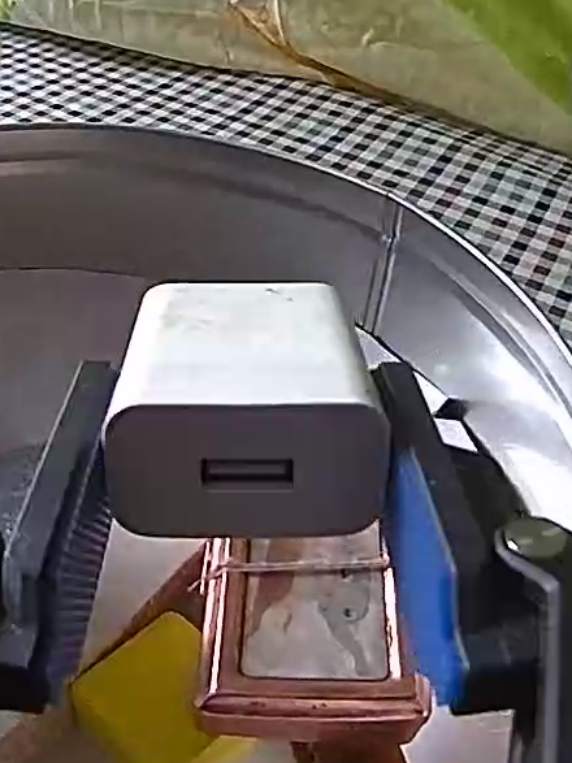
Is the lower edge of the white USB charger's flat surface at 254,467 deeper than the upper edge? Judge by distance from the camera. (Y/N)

Y

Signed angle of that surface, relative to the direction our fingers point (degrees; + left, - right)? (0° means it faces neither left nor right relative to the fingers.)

0

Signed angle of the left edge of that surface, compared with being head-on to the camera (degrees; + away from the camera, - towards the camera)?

-1

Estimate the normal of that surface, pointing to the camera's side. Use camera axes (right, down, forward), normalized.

x=0.05, y=0.41, z=-0.91

